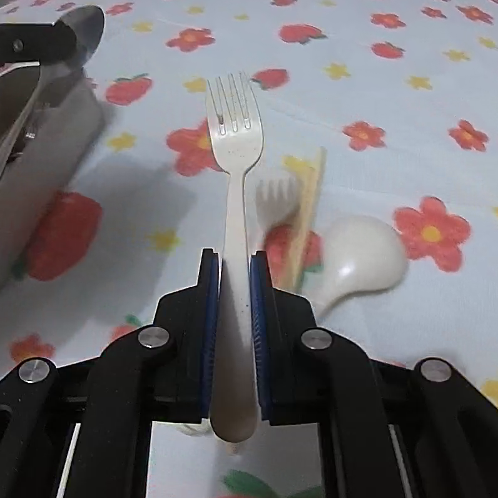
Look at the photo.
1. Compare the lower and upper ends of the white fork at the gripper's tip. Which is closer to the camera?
lower
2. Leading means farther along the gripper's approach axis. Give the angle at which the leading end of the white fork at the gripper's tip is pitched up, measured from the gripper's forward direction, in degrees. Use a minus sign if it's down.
28
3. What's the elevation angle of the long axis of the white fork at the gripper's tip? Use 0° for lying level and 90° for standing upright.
5°
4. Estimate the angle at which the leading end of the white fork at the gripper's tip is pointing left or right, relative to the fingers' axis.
1° right
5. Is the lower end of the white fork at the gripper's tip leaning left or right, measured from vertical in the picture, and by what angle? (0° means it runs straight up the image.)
1° left
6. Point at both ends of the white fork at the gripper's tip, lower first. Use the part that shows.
<234, 442> and <238, 72>
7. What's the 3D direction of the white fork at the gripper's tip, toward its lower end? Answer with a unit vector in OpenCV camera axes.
x=0.01, y=0.82, z=-0.58
